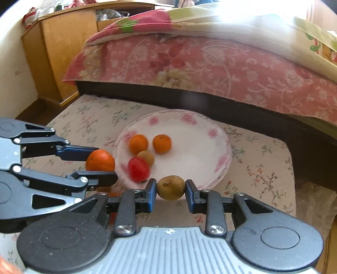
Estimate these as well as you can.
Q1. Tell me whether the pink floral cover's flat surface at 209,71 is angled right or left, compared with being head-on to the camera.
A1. left

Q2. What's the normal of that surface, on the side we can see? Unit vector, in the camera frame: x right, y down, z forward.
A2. x=-0.42, y=0.33, z=-0.85

